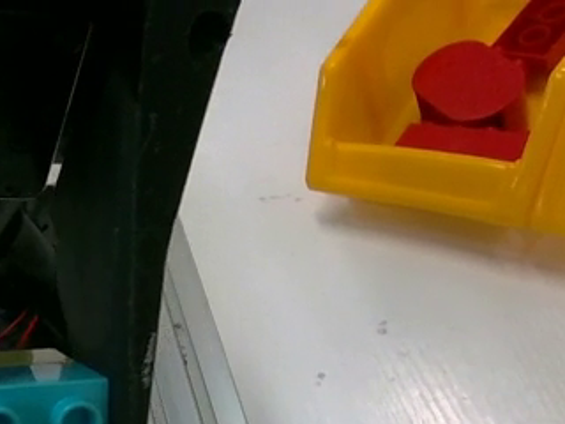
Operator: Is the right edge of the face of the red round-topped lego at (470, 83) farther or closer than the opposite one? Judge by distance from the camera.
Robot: closer
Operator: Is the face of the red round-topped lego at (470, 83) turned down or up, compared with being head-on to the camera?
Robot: up
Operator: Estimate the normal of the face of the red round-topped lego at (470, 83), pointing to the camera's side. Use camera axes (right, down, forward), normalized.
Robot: (-0.32, -0.59, -0.74)
